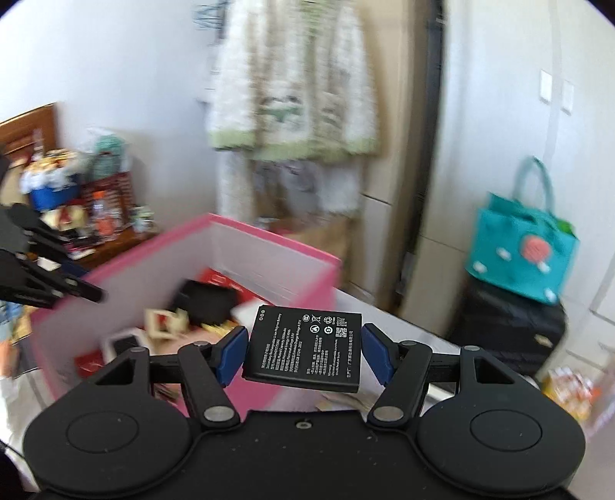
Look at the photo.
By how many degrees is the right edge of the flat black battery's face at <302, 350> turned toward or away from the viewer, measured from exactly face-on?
1° toward the viewer
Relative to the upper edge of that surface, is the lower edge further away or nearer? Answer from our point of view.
nearer
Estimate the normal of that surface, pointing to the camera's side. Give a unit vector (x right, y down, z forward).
(0.00, -0.73, -0.69)
